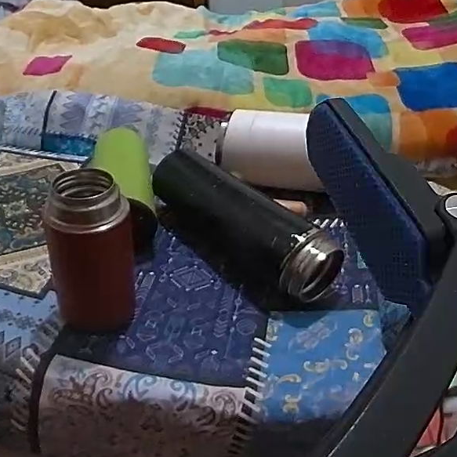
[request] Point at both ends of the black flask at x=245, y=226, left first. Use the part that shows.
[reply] x=158, y=164 and x=333, y=283
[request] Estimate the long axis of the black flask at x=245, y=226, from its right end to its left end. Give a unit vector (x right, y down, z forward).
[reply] [-0.64, -0.49, 0.59]
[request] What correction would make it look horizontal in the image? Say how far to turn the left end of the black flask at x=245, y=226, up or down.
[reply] turn it down by 34 degrees
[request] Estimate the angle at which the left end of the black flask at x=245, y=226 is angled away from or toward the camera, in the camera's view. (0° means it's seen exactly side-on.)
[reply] away by 37 degrees
